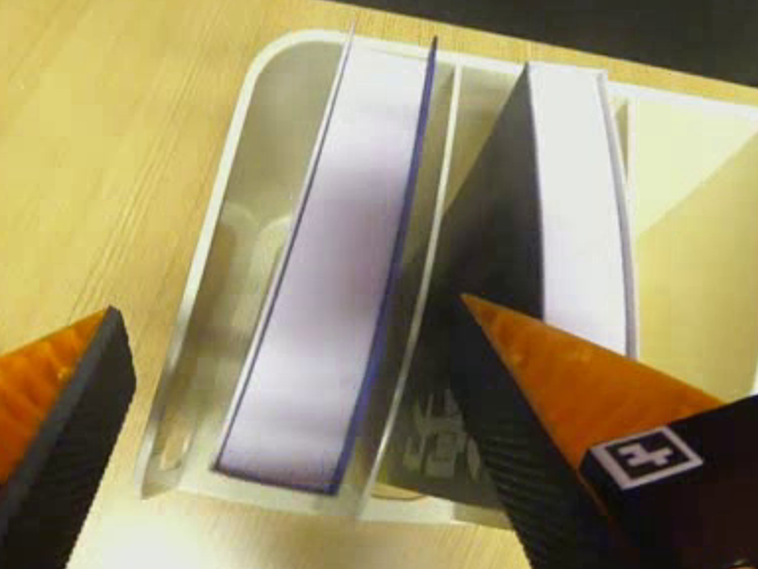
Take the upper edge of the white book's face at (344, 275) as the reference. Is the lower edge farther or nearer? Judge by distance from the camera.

nearer

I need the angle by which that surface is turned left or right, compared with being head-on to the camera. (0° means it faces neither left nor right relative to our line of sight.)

10 deg right

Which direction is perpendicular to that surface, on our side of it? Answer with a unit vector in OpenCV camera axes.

[0.21, -0.30, -0.93]

